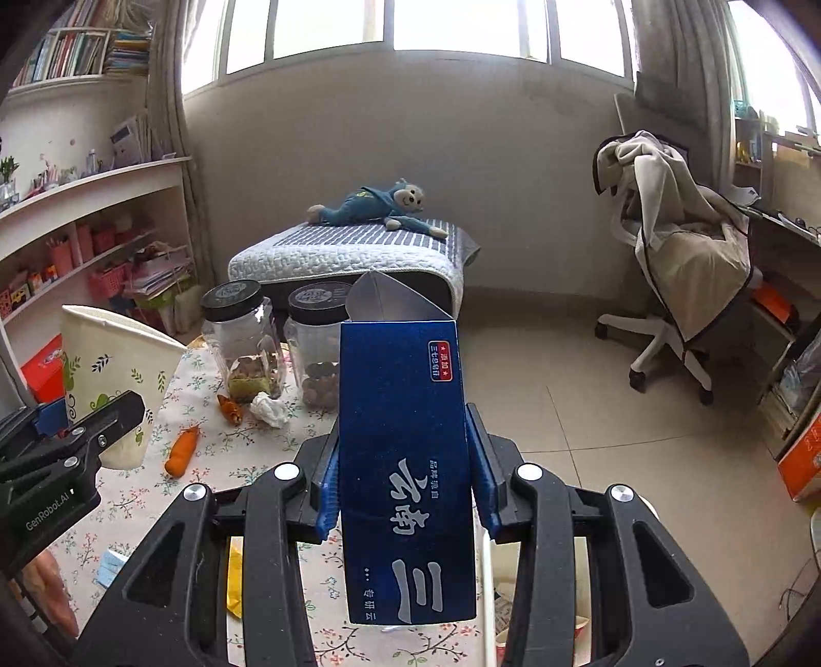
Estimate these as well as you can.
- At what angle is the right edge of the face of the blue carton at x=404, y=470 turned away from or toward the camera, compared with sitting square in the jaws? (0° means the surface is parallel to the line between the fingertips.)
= away from the camera by 3 degrees
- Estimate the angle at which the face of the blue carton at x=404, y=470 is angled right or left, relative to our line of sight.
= right by 2 degrees
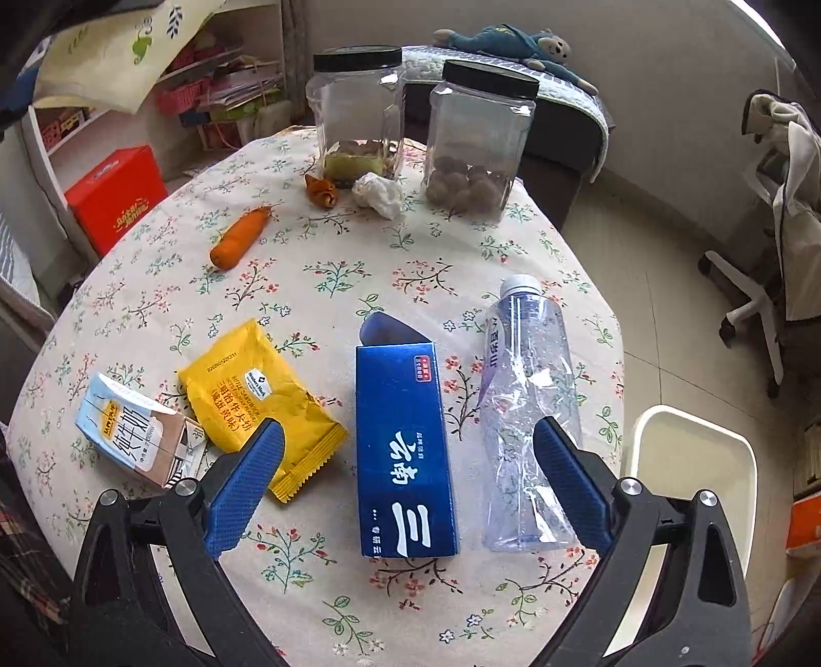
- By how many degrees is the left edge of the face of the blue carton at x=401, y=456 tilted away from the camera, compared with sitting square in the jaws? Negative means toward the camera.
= -2
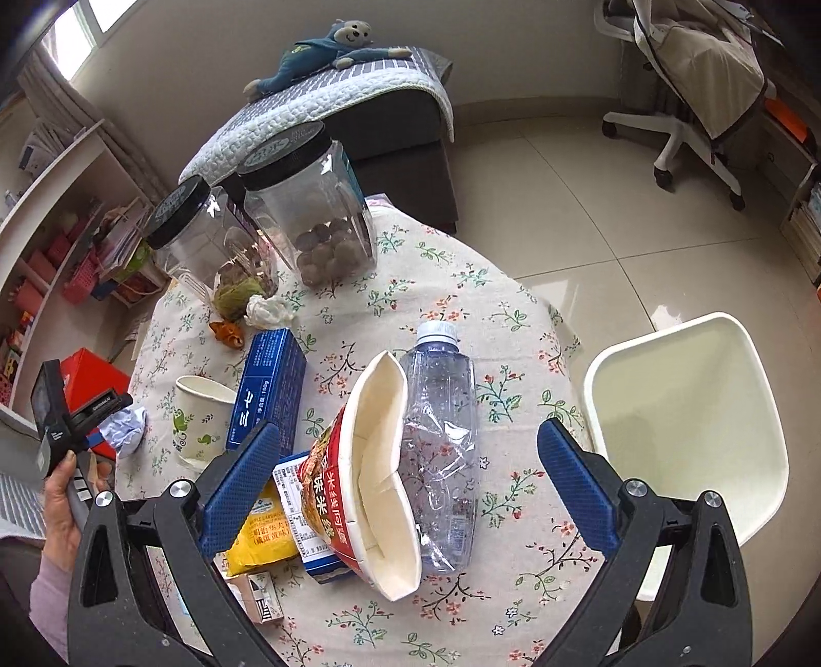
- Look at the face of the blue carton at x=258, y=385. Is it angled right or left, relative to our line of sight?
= left
